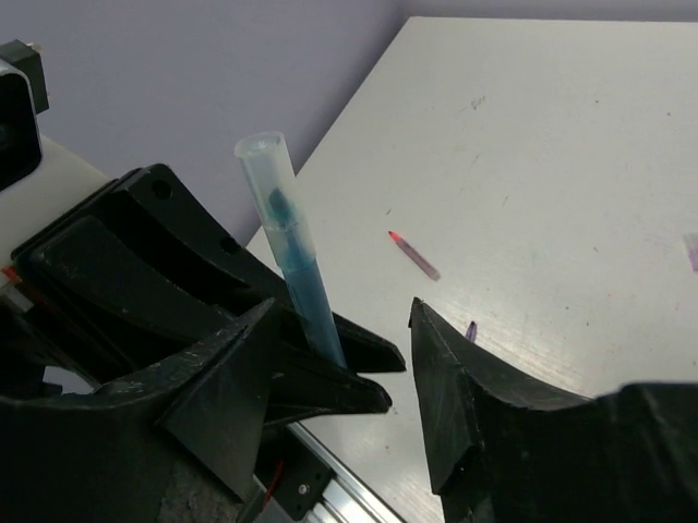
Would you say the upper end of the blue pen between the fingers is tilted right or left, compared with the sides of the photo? Left.
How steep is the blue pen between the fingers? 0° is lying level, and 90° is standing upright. 63 deg.
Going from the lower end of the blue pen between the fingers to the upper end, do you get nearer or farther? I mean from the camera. Nearer.
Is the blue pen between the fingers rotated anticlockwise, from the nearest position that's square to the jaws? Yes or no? Yes.
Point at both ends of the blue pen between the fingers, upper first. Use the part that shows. (254, 135) and (334, 370)
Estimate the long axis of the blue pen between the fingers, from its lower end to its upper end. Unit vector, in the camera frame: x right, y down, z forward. (-0.18, -0.76, -0.62)
